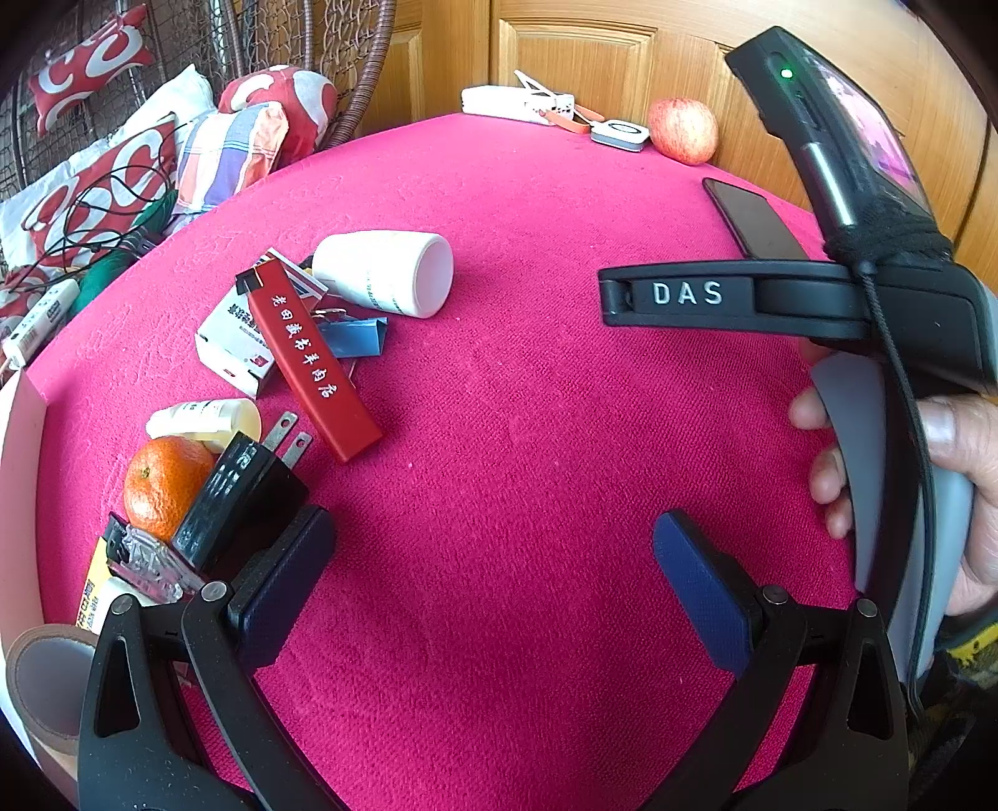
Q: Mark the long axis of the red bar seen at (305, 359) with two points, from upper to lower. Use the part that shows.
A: (255, 263) and (363, 451)
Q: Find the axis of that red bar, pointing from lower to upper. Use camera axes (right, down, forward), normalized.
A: (-0.56, -0.83, -0.07)
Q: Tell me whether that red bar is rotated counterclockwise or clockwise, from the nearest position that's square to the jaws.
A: Counterclockwise.
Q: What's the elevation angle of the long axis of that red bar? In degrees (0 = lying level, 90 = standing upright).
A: 32°.
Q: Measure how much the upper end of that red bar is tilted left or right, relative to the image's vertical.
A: Left by 30°.
